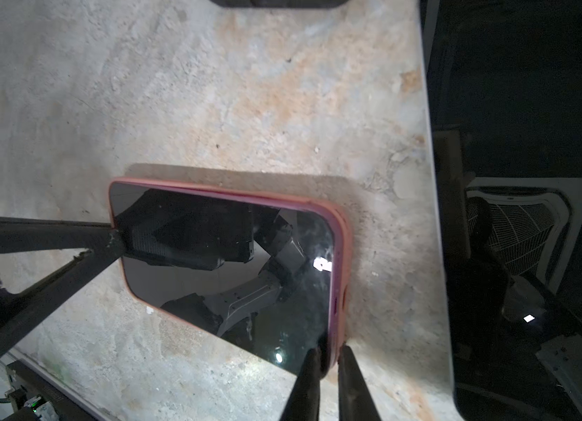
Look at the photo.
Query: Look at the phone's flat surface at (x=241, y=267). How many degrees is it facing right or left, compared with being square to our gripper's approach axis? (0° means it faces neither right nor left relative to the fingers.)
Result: Left by 26°
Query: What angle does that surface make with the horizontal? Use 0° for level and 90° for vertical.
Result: 3°
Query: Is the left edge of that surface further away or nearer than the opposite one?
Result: Further away
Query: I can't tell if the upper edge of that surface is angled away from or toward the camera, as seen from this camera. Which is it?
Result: Toward
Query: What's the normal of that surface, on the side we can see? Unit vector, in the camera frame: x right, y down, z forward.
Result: x=-0.55, y=0.14, z=-0.83
